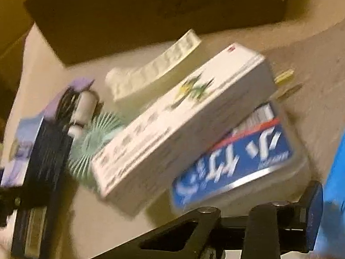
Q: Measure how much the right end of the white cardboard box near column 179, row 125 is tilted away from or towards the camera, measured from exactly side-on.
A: away from the camera by 6 degrees
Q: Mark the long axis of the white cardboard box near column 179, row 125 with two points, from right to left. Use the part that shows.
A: column 261, row 53 and column 105, row 201
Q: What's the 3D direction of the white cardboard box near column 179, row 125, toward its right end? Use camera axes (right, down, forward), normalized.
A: [0.74, -0.67, 0.06]
